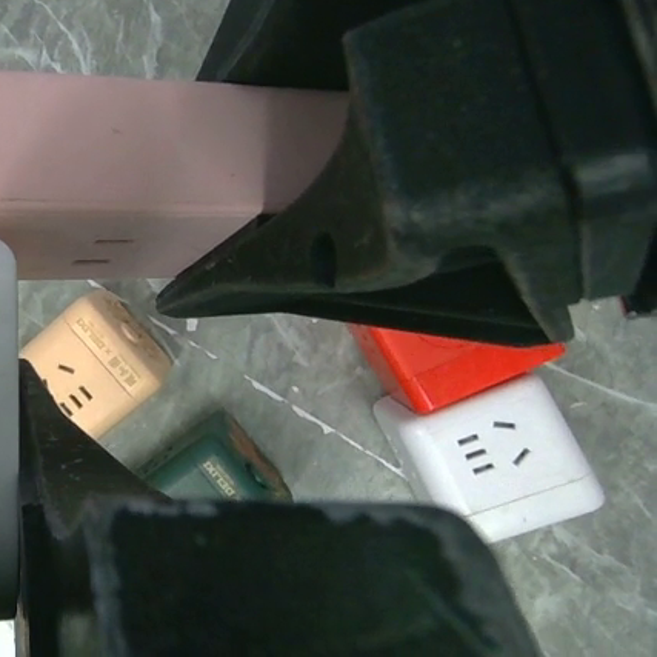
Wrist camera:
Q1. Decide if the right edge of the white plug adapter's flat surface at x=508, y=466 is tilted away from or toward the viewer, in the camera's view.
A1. Away from the viewer.

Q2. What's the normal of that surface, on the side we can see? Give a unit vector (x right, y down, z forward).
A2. x=0.17, y=0.07, z=-0.98

